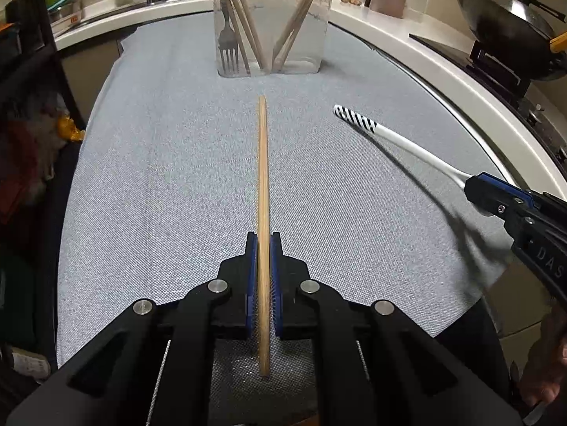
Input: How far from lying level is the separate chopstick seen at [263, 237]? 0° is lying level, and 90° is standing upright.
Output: 7°.
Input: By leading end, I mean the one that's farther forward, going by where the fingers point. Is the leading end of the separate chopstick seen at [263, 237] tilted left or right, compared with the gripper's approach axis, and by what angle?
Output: 0°.
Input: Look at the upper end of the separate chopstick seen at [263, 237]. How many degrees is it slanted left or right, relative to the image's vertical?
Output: 1° left.
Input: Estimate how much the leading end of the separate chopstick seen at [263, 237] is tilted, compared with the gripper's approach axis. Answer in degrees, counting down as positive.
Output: -27
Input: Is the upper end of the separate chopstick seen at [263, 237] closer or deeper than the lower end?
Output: Deeper.
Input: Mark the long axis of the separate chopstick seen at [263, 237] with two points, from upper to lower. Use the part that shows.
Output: [262, 95] and [265, 376]
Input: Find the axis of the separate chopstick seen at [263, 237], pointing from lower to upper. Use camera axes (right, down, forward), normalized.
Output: (-0.06, -0.78, 0.63)
